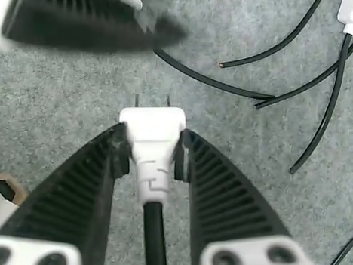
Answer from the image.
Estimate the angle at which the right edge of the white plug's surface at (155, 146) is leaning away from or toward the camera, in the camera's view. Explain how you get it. Normal (right, down, forward): (-0.05, -0.40, -0.91)
Result: 6 degrees toward the camera
